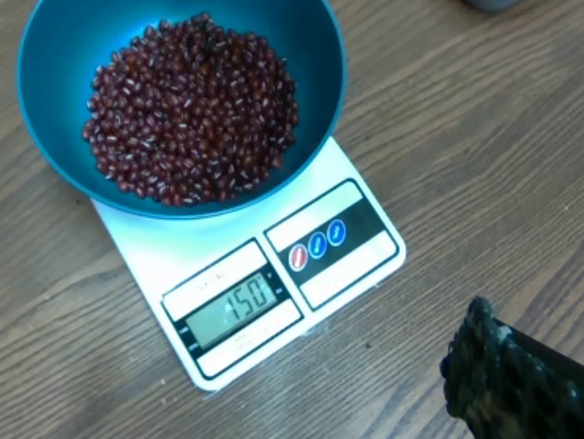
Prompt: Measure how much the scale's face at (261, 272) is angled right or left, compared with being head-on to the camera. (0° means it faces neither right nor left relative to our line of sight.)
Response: 8 degrees right

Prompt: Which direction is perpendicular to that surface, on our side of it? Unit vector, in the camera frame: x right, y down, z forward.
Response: (0.19, -0.14, -0.97)

